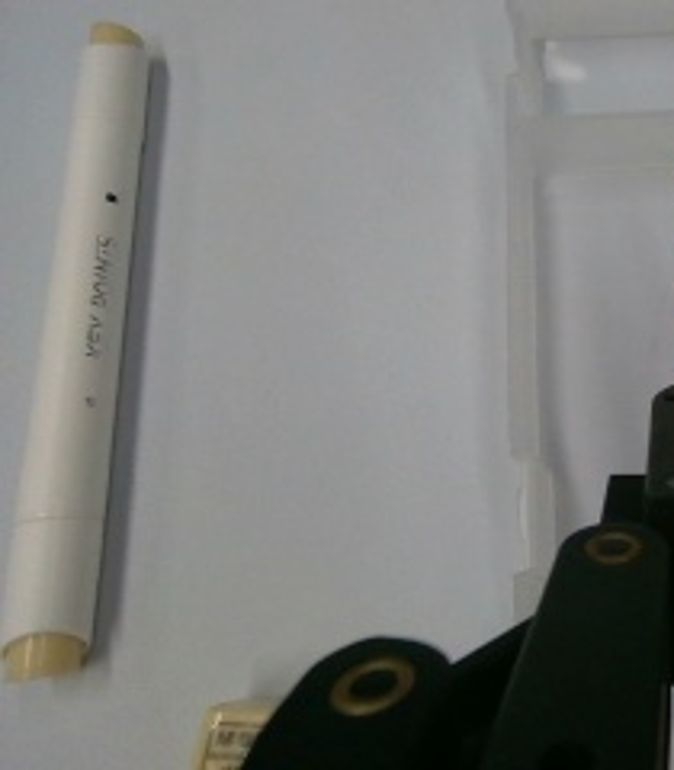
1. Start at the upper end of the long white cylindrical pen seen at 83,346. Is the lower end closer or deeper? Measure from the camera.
Closer
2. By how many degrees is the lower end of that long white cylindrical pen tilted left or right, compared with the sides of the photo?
7° left
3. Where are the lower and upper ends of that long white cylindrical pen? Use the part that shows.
42,676 and 119,25
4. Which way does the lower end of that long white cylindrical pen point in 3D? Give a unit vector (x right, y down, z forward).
(0.00, 0.95, -0.32)
